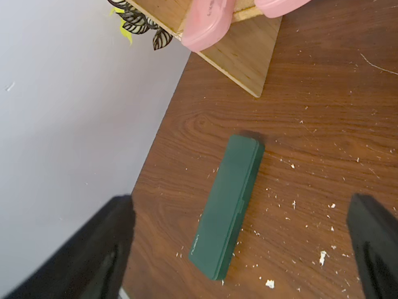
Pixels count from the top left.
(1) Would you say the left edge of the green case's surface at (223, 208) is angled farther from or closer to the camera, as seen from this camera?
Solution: Farther
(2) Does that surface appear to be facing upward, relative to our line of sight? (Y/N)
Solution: Y
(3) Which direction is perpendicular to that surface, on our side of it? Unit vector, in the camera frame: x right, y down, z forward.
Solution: (-0.74, -0.36, -0.57)
